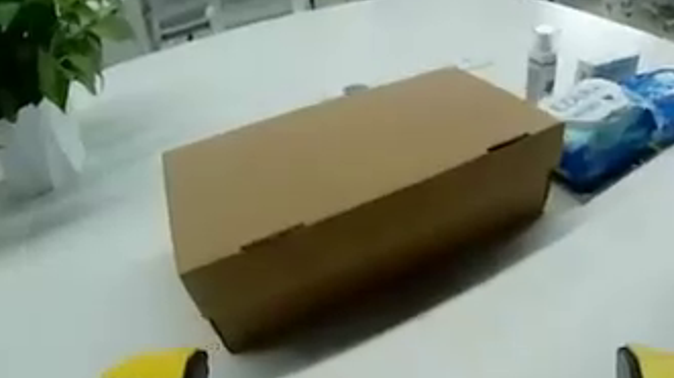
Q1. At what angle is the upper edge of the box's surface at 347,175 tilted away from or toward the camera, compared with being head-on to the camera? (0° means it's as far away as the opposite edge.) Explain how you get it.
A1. Normal (right, down, forward): (-0.15, -0.80, -0.59)
Result: Away by 55 degrees

